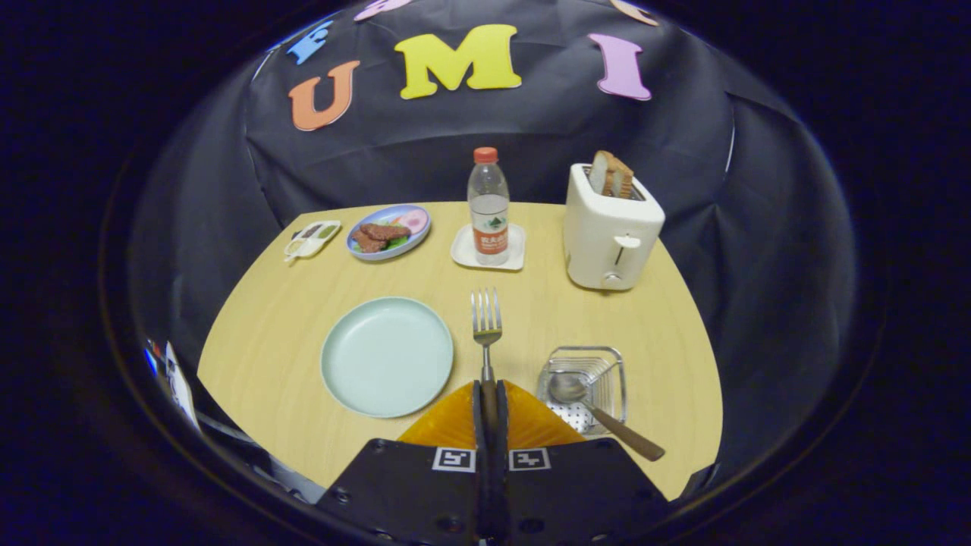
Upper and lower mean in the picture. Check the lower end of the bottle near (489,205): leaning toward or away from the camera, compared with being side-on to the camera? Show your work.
Ends: lower (493,265); upper (484,147)
Axis, upper to lower (right, down, forward): (0.07, 0.74, 0.67)
Result: away
